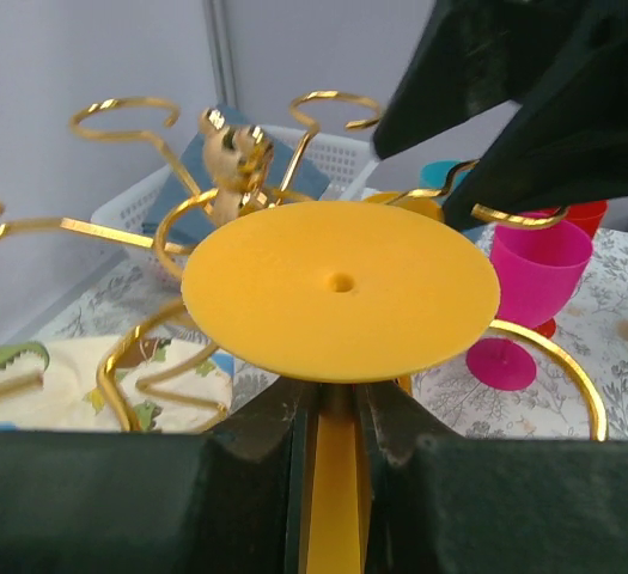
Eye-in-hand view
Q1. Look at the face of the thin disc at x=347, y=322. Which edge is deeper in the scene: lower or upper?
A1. Upper

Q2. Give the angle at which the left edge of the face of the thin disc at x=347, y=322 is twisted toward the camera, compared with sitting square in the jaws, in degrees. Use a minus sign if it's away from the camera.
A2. 2

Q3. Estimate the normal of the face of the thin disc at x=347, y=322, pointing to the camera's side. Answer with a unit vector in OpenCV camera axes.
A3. (0.01, -0.82, -0.57)

